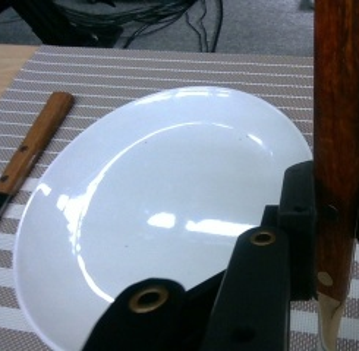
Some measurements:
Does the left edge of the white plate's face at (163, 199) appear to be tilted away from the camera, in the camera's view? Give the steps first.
Normal (right, down, forward): [-0.37, -0.47, -0.80]
Result: Yes.
